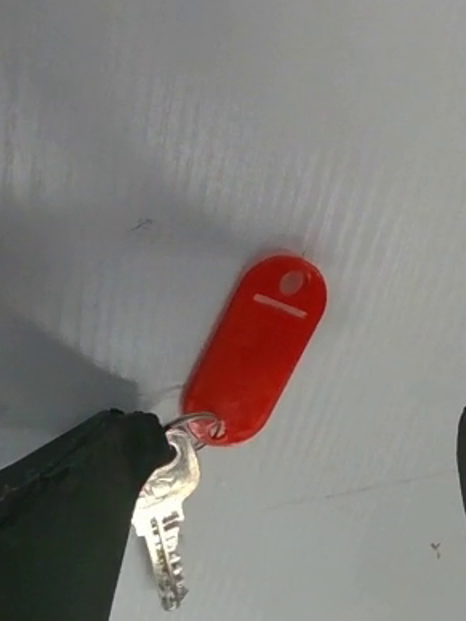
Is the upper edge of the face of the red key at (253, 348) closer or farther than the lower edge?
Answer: Closer
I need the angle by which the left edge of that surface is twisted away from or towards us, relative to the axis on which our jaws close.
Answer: 30 degrees towards us
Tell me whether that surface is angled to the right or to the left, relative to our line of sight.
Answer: To the right
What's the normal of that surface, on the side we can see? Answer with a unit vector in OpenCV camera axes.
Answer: x=0.41, y=0.38, z=-0.83
